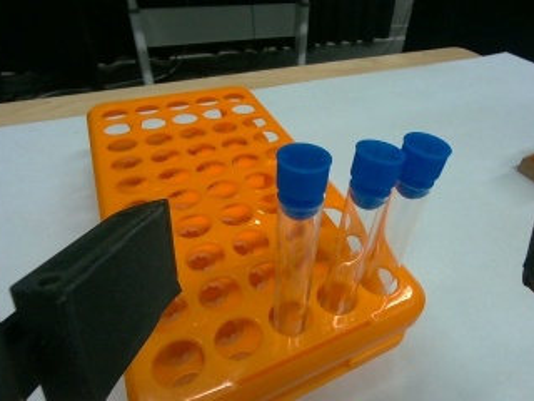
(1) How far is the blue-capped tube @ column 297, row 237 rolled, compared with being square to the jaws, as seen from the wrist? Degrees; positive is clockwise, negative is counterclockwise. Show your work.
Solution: Ends: lower column 290, row 335; upper column 305, row 143
Axis, upper to lower (right, down, forward): (0.00, 0.78, 0.63)
Fingers: (0.13, -0.30, 0.95)
Result: 5
